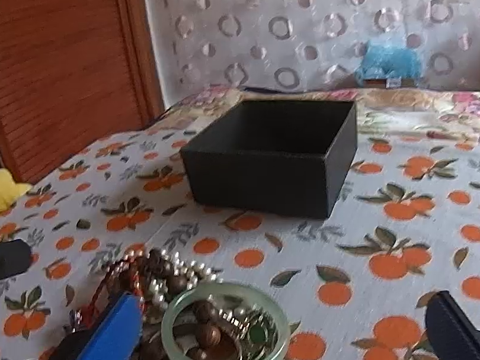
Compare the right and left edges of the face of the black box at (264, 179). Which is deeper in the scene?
Left
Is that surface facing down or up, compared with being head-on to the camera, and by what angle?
34° down
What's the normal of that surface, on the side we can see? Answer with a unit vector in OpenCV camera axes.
(-0.43, 0.52, -0.74)
